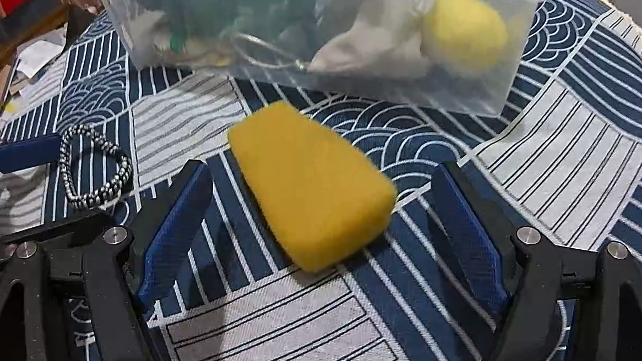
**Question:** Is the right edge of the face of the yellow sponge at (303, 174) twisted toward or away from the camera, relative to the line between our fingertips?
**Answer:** toward

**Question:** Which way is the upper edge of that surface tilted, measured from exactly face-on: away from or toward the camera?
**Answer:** away

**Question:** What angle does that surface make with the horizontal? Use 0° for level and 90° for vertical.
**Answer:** 5°

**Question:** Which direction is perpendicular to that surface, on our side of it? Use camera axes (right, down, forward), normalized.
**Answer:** [-0.23, -0.51, -0.83]

